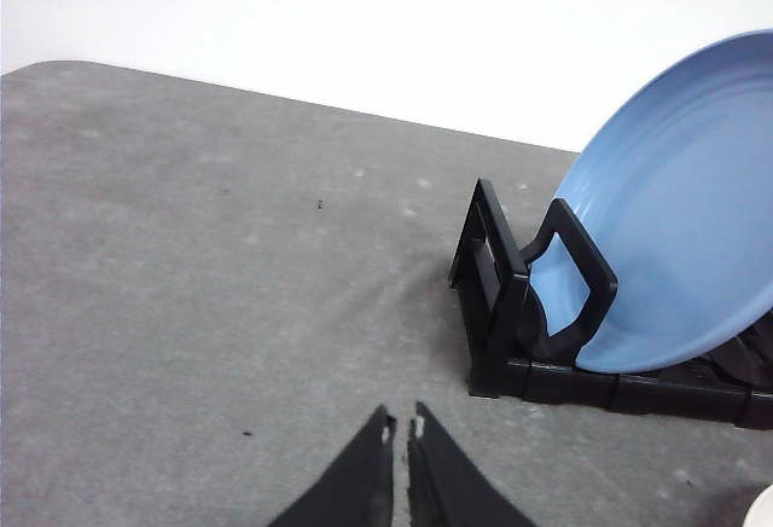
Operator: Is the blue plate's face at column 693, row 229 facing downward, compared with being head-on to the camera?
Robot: no
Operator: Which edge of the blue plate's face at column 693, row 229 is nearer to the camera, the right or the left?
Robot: the right edge
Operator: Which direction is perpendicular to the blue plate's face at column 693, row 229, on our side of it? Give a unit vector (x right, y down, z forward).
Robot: (-0.88, -0.41, -0.25)
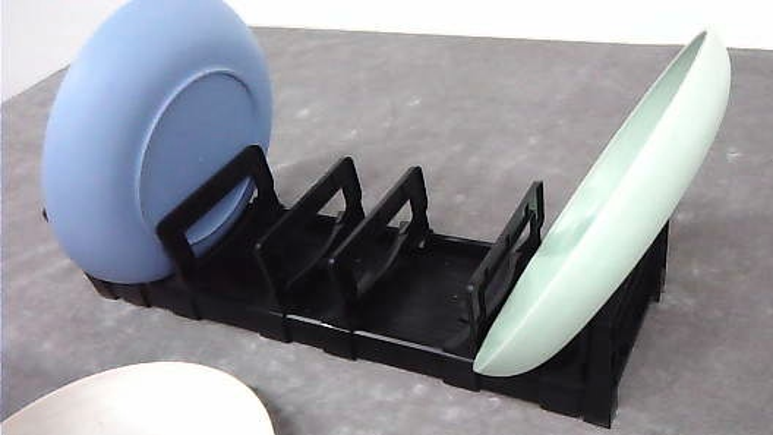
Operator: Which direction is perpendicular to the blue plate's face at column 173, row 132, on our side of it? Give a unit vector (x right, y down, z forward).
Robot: (0.84, 0.45, -0.31)
